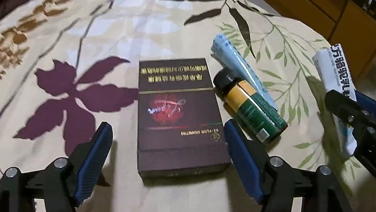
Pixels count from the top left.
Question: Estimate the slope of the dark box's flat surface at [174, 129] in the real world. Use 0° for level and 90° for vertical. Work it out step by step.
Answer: Normal (right, down, forward): (0.12, -0.42, -0.90)
Up: (0.07, -0.51, -0.86)
Result: 6 degrees

